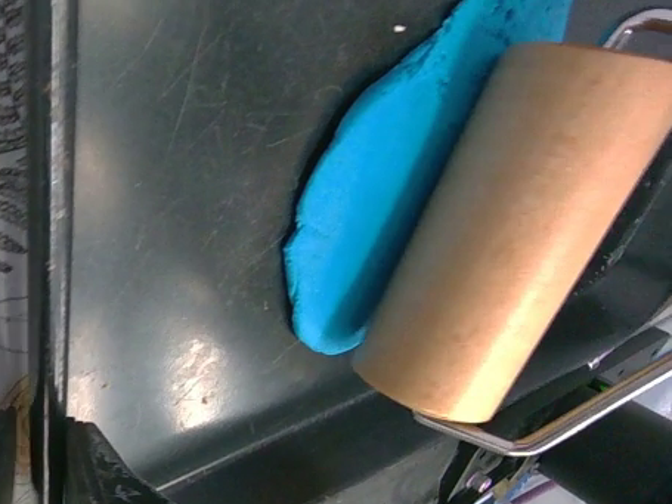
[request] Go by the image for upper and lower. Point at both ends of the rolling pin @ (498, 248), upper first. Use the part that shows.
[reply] (608, 49) and (411, 409)
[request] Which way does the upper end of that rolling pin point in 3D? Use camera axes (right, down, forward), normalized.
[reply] [0.34, -0.92, -0.18]
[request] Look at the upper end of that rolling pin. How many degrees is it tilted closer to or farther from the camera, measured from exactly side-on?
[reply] closer to the camera by 7°
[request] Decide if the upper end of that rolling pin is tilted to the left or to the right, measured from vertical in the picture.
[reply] to the right
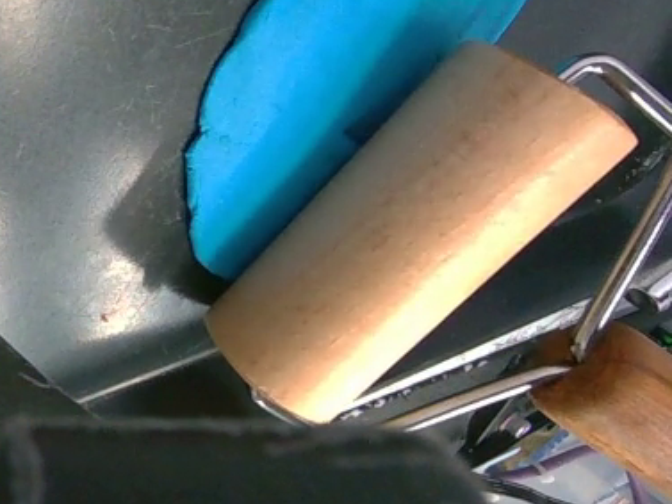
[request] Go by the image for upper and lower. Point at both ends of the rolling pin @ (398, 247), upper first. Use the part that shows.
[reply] (563, 81) and (256, 390)
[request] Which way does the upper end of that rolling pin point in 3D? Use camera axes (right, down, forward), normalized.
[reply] [0.64, -0.75, -0.12]
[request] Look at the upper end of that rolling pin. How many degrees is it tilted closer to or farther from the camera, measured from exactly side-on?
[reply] closer to the camera by 5°
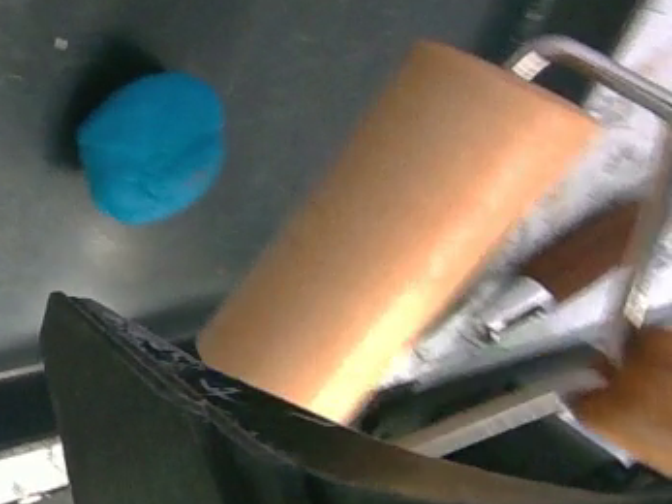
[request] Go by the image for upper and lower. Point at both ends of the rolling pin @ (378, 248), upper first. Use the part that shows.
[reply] (516, 74) and (257, 401)
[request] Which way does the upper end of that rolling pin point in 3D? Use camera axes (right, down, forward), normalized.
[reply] [0.55, -0.81, -0.19]
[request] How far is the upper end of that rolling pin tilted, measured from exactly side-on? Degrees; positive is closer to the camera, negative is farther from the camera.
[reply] 10
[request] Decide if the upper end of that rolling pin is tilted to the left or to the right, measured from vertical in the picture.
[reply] to the right
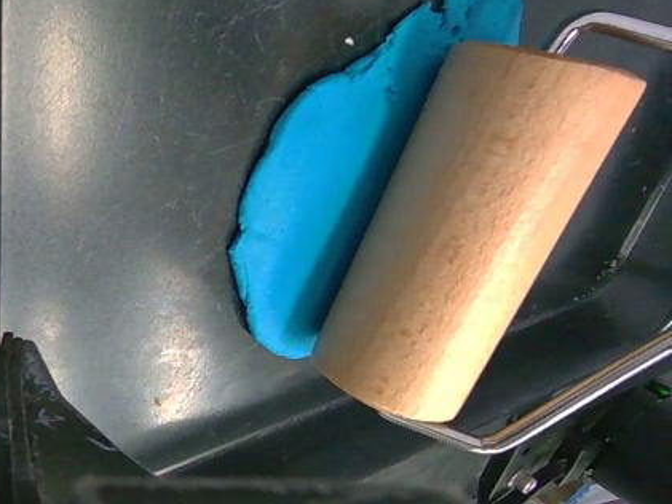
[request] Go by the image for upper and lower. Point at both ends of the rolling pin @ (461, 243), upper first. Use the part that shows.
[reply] (547, 52) and (386, 413)
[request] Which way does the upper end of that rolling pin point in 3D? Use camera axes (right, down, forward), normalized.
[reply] [0.33, -0.93, -0.14]
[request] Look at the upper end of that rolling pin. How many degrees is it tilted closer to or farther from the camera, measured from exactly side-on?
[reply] closer to the camera by 5°
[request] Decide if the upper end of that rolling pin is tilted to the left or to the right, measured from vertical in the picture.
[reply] to the right
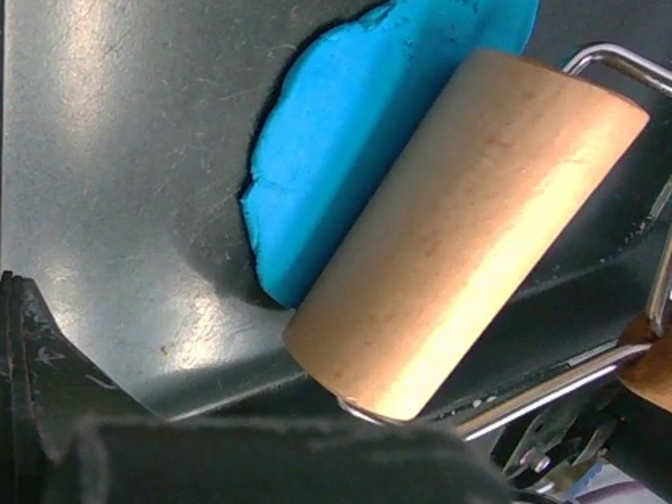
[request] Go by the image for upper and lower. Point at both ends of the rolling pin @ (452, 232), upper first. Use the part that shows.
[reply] (593, 39) and (332, 396)
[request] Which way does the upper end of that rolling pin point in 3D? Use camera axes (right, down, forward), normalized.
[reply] [0.52, -0.84, -0.15]
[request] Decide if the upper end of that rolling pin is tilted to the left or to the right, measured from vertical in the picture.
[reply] to the right
